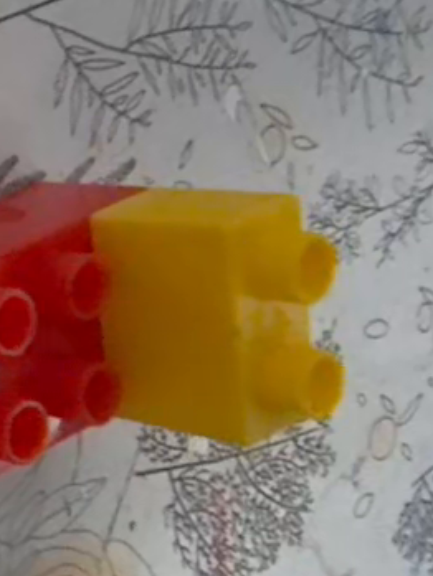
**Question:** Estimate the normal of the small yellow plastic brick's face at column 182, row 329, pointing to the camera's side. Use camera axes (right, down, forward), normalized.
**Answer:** x=-0.45, y=0.30, z=-0.84

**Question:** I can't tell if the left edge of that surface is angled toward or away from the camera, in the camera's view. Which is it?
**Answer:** away

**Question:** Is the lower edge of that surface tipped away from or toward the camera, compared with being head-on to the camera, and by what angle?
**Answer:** away by 21°

